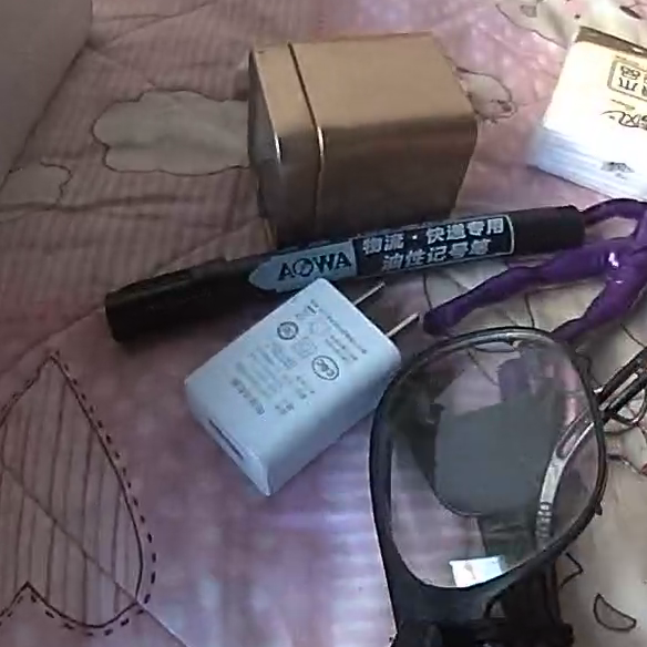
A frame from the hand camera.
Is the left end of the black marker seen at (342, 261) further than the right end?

No.

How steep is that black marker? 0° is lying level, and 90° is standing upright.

0°.

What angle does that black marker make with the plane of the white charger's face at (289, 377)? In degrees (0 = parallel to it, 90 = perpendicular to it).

0°.

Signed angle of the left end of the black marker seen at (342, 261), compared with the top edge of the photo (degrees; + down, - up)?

11

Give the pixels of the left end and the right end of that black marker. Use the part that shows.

(105, 318) and (584, 224)

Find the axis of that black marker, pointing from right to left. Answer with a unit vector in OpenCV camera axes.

[-0.97, 0.21, -0.16]

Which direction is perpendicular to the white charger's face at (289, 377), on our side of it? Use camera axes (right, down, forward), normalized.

[0.02, -0.54, -0.84]

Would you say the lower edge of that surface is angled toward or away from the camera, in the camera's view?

Toward.

